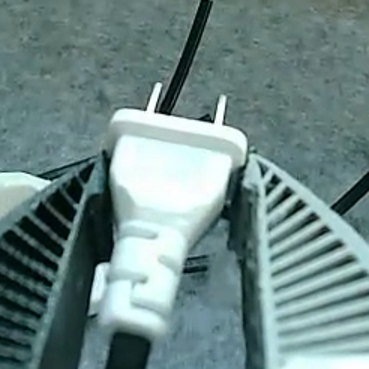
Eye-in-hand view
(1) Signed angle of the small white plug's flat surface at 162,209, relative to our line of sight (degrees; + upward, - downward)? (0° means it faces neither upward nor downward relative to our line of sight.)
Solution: 28
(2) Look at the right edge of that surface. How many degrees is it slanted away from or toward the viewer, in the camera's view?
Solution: Away by 2 degrees
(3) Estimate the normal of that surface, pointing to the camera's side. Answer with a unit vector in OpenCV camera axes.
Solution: x=0.05, y=-0.49, z=-0.87
